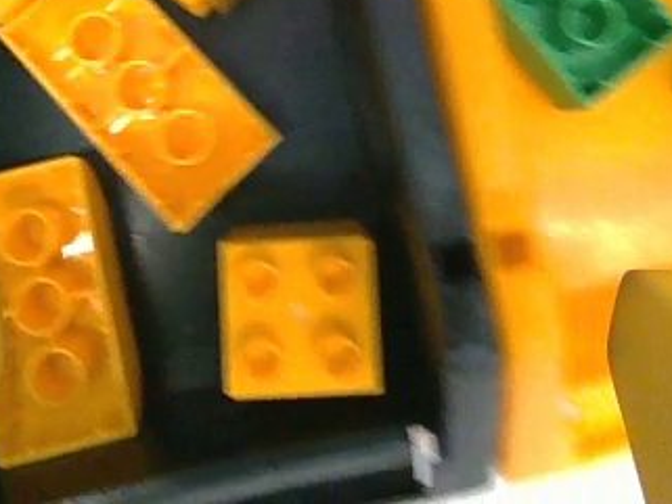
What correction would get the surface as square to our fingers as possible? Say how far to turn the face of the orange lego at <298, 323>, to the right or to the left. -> Turn it right by 2°.
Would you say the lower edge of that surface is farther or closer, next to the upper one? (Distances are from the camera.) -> Farther.
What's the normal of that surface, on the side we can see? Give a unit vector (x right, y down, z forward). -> x=0.01, y=0.13, z=-0.99
